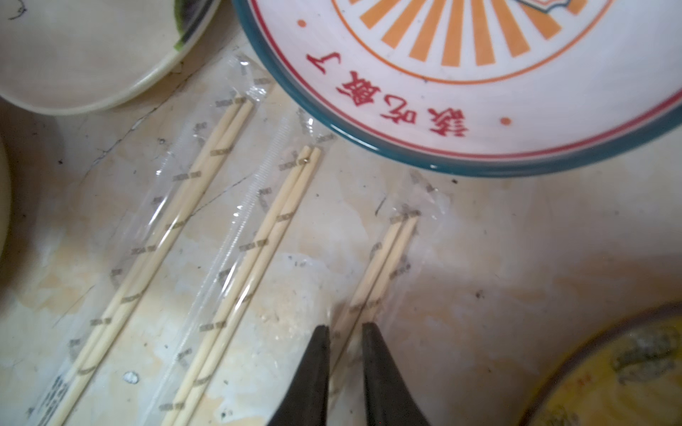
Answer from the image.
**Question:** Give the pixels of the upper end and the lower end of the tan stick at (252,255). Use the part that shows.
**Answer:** (308,146) and (174,406)

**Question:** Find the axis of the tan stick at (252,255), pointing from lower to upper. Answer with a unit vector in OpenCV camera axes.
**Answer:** x=0.48, y=-0.88, z=0.01

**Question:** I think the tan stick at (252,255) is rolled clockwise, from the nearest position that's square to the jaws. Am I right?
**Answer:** yes

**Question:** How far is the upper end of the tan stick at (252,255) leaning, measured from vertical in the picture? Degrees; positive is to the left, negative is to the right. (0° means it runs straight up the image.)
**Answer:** -27

